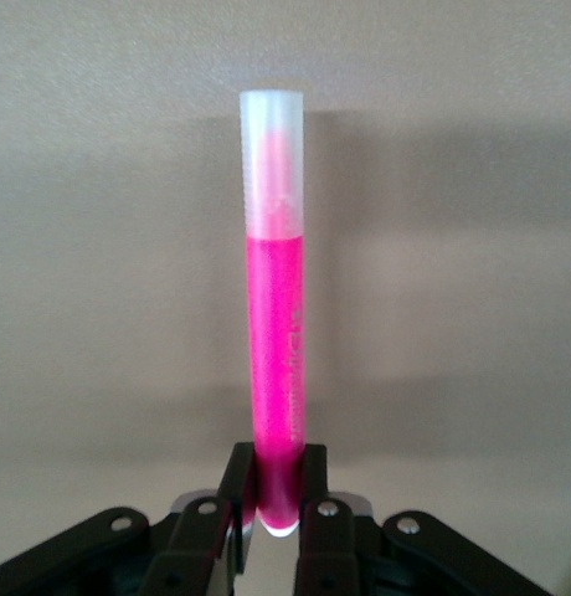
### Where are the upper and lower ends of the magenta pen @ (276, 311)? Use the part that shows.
(272, 91) and (281, 535)

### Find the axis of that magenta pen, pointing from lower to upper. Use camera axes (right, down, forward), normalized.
[-0.01, -0.95, -0.30]

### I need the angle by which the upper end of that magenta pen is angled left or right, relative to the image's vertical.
1 degree left

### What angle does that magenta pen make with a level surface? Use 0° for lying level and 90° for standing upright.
2 degrees

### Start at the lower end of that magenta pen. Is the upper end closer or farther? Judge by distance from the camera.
closer

